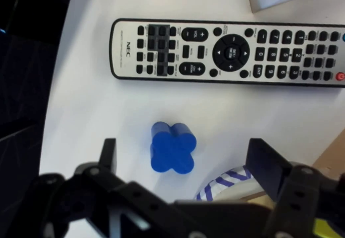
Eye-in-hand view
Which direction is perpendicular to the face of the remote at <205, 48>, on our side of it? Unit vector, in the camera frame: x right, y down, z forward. (0.11, 0.19, -0.98)
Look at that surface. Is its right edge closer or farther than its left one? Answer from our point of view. farther
